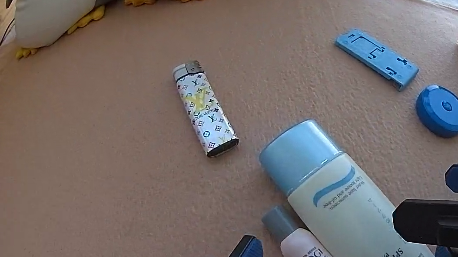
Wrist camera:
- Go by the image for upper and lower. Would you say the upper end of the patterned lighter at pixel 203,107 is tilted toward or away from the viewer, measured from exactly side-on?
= away
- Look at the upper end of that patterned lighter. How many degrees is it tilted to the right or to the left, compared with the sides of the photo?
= 22° left
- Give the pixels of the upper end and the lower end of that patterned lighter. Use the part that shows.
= 186,61 and 223,153
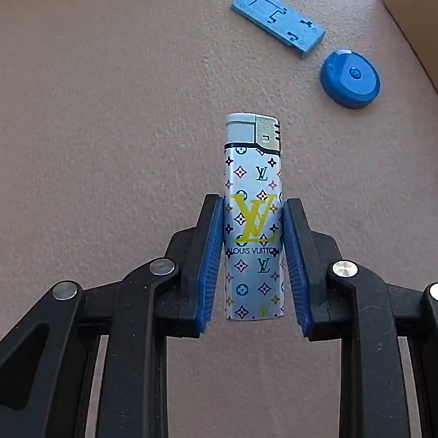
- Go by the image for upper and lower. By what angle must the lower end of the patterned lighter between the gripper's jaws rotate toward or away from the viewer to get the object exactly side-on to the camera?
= turn it 4° away from the viewer
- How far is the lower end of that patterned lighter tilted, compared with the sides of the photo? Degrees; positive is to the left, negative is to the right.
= 0
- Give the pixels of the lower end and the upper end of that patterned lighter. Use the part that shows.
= 253,320 and 254,113
